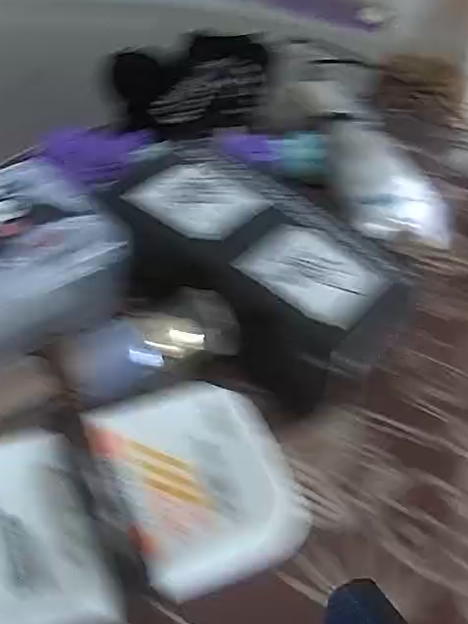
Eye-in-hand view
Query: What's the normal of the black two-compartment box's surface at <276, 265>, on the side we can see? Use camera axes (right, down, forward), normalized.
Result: [0.17, -0.66, -0.73]
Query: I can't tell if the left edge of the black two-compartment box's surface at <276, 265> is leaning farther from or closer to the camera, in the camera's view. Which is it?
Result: closer
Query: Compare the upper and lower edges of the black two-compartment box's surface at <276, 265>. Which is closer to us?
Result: lower
